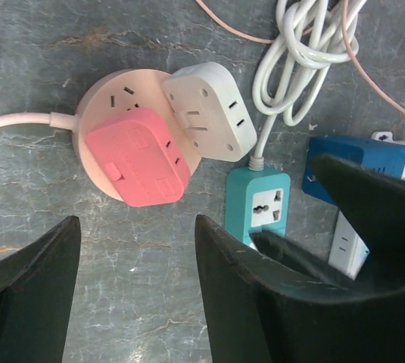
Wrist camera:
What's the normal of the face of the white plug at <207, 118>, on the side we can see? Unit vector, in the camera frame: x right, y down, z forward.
(-0.65, 0.60, -0.47)
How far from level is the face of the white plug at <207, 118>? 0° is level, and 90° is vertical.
76°
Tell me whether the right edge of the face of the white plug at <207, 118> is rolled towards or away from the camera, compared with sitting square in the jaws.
Towards the camera
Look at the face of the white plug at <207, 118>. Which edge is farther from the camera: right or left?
The left edge
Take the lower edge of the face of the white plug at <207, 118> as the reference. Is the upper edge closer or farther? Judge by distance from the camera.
Closer
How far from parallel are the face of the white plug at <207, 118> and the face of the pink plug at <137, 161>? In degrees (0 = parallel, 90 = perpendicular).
30°
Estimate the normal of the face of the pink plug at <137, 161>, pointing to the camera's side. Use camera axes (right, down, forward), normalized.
(-0.22, 0.62, -0.75)
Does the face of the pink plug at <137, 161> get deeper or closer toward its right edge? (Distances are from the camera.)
Closer
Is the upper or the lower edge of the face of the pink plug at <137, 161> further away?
The lower edge
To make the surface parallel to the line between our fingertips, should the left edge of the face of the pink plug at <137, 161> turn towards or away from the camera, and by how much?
Turn it towards the camera by 21°
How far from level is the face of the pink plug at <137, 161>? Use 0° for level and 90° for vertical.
46°
